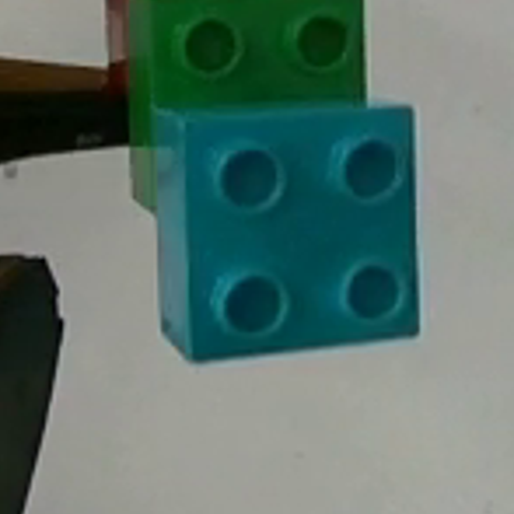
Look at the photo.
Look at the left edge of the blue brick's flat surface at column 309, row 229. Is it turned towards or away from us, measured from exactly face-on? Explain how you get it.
Normal (right, down, forward): [0.17, 0.14, -0.98]
Result: Towards us.

